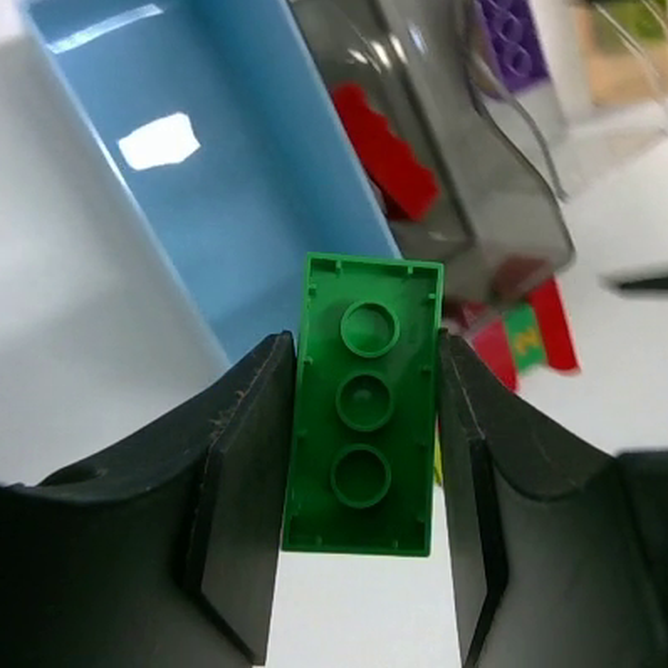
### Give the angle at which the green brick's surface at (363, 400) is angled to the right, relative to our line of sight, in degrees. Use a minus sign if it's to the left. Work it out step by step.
Normal (right, down, forward): x=0.03, y=-0.19, z=-0.98
Result: 4

